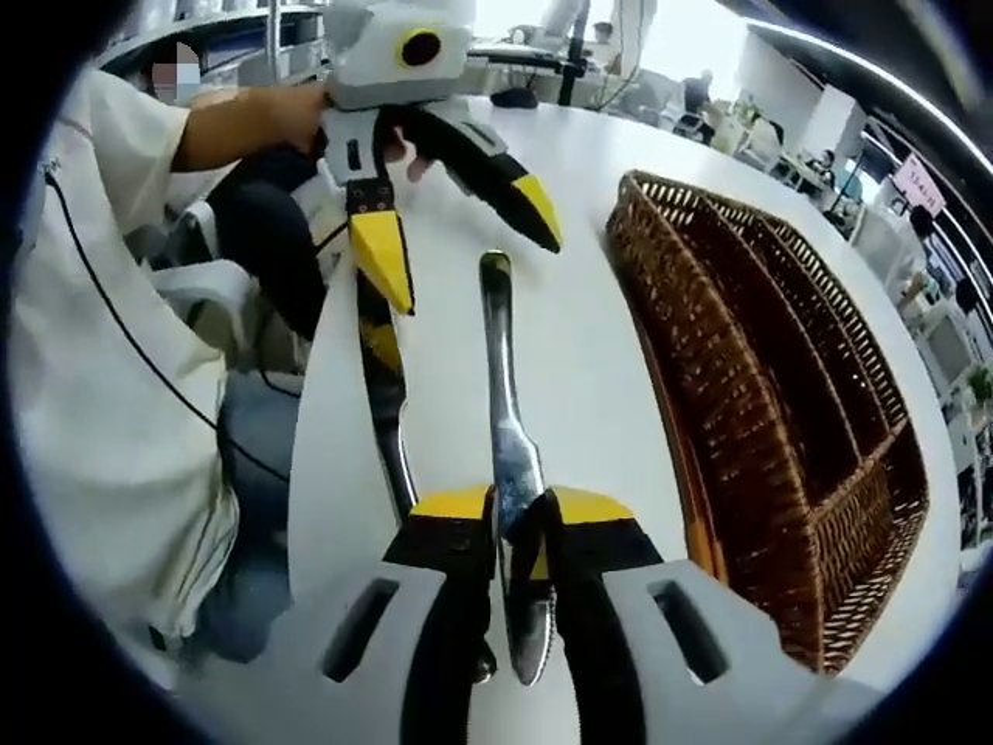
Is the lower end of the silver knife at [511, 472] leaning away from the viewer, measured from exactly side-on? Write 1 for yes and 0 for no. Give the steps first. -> Ends: lower [533, 685]; upper [493, 251]
Axis, upper to lower (right, down, forward): x=0.06, y=0.86, z=-0.50
Result: 0
